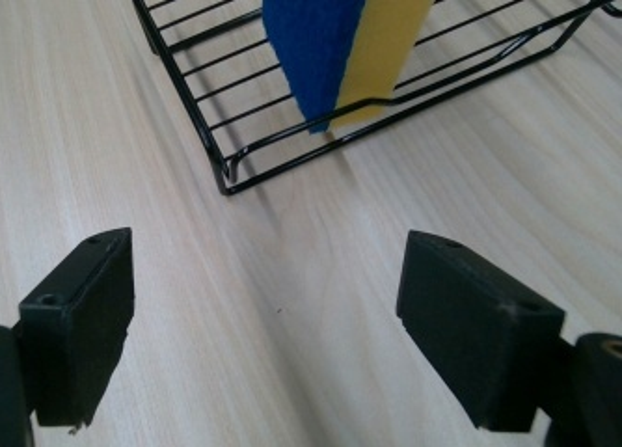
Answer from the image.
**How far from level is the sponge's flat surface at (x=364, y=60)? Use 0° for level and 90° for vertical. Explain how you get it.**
Normal (right, down, forward): x=0.30, y=0.89, z=-0.33
Up: x=0.07, y=-0.38, z=-0.92
Result: 90 deg

